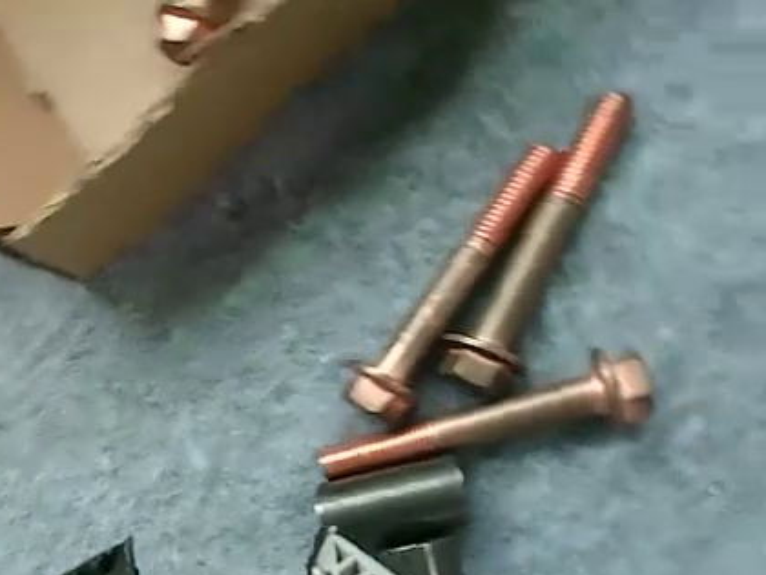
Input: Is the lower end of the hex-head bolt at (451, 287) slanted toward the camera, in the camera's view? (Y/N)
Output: Y
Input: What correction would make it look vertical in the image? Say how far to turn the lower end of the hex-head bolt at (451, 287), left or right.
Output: Turn it 35° right.
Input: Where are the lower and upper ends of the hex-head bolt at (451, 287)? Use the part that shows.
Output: (364, 411) and (550, 147)
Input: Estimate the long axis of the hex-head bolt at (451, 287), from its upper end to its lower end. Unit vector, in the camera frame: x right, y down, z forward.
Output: x=-0.55, y=0.81, z=-0.20
